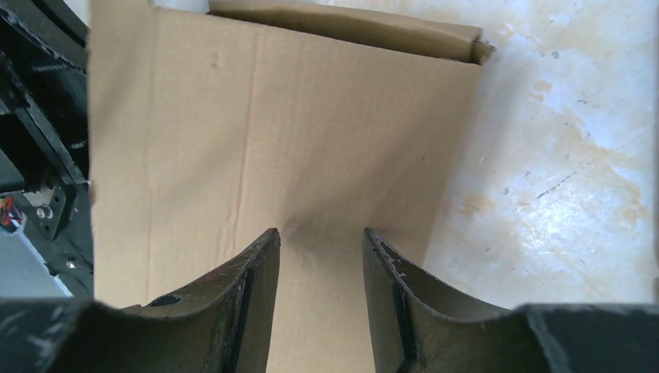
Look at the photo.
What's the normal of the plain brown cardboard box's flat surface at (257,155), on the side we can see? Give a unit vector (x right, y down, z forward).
(-0.11, 0.26, -0.96)
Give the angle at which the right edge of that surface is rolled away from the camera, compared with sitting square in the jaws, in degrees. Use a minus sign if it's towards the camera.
-7
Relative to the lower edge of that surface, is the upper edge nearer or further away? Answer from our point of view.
Nearer.
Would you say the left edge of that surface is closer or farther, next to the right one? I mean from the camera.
Farther.
